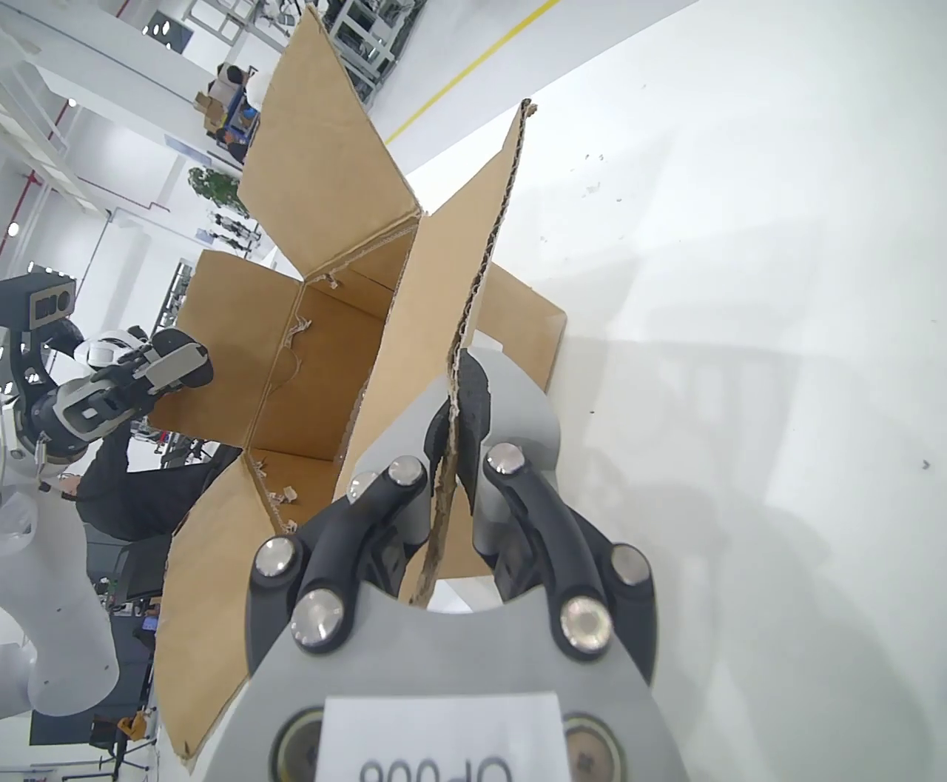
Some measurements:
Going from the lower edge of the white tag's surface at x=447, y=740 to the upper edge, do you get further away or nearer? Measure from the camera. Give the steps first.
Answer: Normal (right, down, forward): (0.05, -0.80, -0.59)
Result: further away
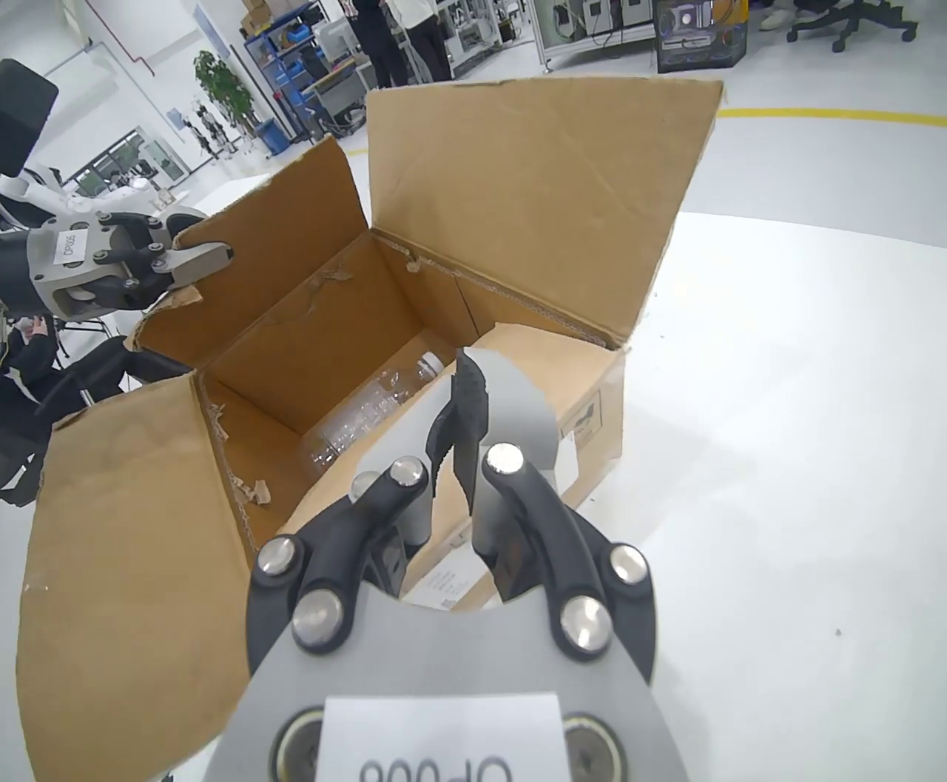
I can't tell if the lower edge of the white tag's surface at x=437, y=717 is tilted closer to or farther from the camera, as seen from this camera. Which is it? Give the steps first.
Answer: Normal (right, down, forward): (0.05, -0.86, -0.50)
Result: closer to the camera
